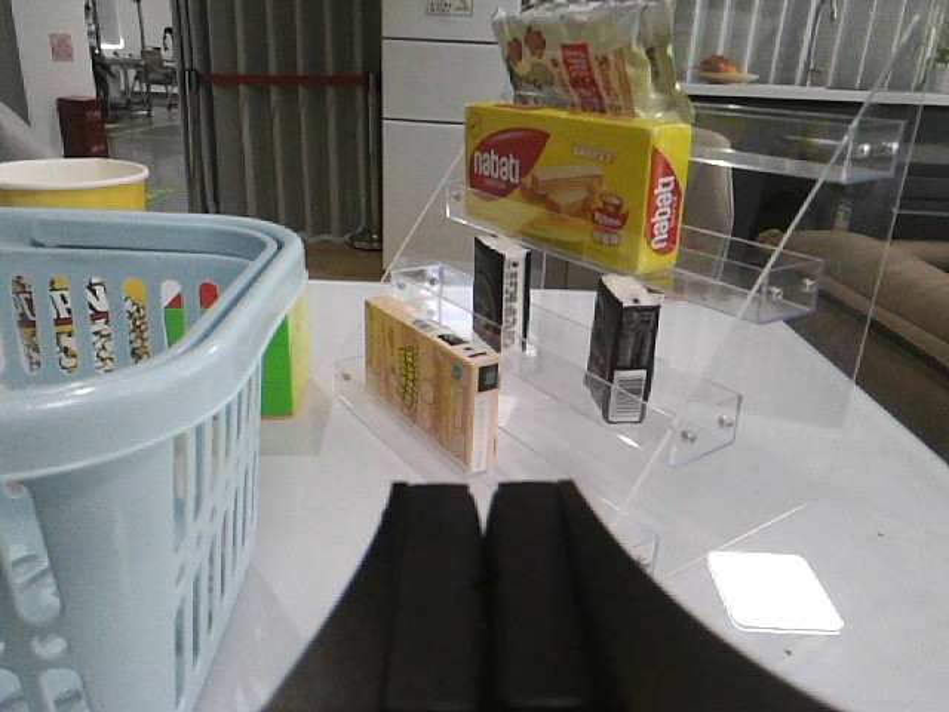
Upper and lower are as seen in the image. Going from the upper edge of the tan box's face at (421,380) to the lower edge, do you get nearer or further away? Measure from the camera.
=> Further away.
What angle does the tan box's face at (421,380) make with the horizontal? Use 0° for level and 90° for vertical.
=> 88 degrees.
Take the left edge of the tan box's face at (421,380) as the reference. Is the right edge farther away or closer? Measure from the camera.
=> Closer.
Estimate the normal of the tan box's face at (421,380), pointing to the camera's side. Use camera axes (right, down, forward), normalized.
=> (-0.81, 0.16, -0.56)
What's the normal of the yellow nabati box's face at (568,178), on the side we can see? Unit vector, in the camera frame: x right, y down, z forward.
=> (-0.80, 0.23, -0.55)
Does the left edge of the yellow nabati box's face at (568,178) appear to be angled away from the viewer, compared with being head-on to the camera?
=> Yes.
